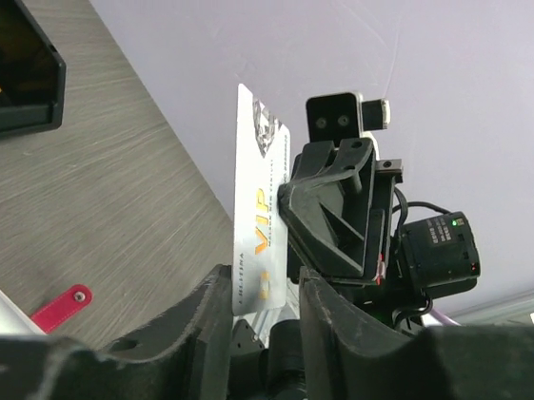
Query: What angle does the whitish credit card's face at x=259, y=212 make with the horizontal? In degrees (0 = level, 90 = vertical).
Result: 21°
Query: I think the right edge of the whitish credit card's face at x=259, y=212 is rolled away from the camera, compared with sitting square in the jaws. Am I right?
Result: Yes
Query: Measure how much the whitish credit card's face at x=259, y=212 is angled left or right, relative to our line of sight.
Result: 65° right
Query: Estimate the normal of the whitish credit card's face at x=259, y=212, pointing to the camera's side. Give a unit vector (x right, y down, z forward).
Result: [0.91, -0.06, -0.40]
